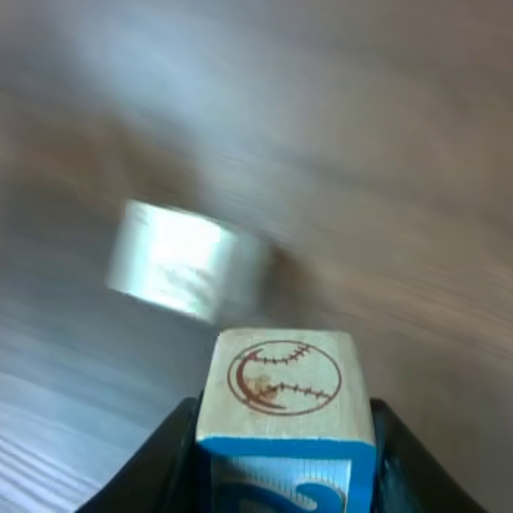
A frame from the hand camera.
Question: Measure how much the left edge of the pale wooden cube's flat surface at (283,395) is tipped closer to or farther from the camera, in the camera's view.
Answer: 1 deg farther.

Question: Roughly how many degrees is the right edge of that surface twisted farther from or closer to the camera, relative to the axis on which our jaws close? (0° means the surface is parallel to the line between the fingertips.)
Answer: 1 deg closer.

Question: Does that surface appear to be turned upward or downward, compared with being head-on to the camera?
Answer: Up.

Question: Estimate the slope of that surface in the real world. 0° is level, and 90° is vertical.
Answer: 67 deg.

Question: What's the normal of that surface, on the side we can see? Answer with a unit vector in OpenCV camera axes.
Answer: x=-0.03, y=-0.92, z=-0.39

